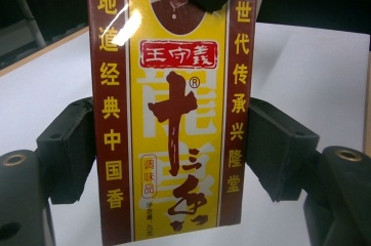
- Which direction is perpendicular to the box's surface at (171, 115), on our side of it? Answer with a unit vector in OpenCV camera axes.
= (0.29, 0.17, -0.94)
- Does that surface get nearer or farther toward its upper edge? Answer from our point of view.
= Nearer.
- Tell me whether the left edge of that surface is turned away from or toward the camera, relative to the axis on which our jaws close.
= Toward.
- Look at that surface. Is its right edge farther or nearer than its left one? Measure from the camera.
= Farther.
